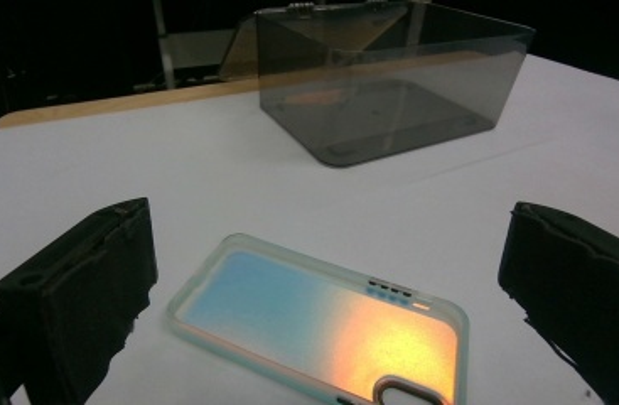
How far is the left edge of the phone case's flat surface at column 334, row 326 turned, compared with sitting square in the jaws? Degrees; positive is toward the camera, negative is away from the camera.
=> 2
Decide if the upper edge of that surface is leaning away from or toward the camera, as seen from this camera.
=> Away from the camera
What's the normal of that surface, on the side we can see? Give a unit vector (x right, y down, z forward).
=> (0.06, -0.79, -0.61)
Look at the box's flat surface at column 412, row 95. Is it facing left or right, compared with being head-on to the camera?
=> Right
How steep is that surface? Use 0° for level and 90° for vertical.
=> 89°
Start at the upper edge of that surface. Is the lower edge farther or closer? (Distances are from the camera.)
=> Farther
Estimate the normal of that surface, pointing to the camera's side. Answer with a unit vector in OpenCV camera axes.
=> (0.48, 0.56, -0.67)
